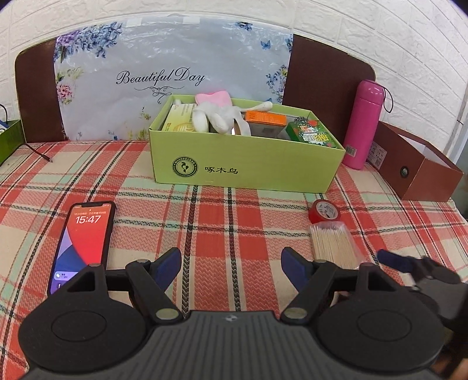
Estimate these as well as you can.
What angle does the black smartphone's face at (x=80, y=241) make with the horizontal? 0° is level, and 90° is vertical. 1 degree
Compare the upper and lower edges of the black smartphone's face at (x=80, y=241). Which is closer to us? The lower edge
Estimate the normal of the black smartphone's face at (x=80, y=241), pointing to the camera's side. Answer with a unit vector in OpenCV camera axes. [0.12, -0.76, -0.64]
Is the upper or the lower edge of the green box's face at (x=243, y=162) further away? The lower edge
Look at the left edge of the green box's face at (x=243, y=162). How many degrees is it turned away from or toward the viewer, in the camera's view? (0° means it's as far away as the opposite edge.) Toward the viewer by 6 degrees
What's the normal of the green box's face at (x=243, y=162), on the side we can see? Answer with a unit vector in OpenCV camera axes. [0.05, 0.68, -0.73]
